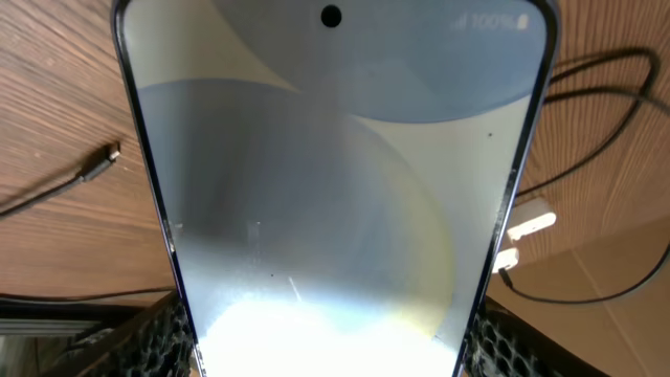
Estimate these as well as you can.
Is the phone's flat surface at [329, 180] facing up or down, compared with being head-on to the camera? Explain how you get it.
Normal (right, down, forward): x=-0.03, y=0.42, z=-0.91
Result: Down.
